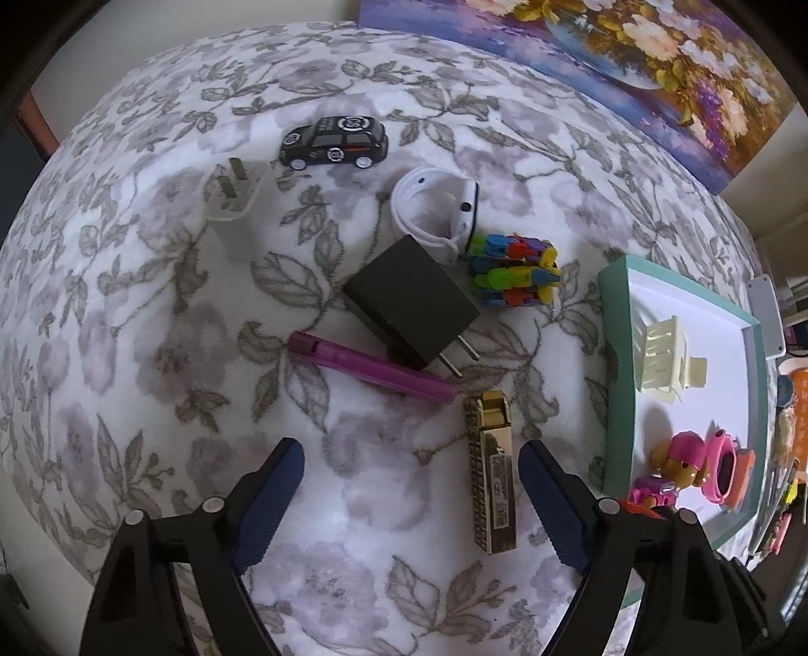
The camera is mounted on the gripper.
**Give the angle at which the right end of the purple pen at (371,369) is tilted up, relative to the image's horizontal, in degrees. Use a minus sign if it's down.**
-19

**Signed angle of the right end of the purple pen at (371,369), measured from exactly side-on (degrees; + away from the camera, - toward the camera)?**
2

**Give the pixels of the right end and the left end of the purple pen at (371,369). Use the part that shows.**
(454,397) and (288,340)

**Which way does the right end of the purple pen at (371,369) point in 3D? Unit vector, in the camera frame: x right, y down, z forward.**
x=0.94, y=0.33, z=0.08

